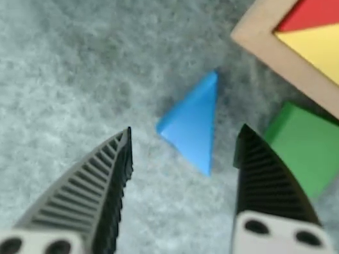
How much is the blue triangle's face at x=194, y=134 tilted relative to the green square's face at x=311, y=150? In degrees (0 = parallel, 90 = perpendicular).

5°

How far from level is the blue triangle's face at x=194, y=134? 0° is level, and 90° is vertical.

4°

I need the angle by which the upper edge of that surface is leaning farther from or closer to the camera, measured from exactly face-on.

33° closer

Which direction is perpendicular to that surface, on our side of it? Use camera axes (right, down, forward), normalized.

x=0.00, y=0.53, z=-0.85

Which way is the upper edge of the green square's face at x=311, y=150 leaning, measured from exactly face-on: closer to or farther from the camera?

closer

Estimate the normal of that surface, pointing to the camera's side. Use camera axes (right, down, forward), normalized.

x=-0.01, y=0.46, z=-0.89

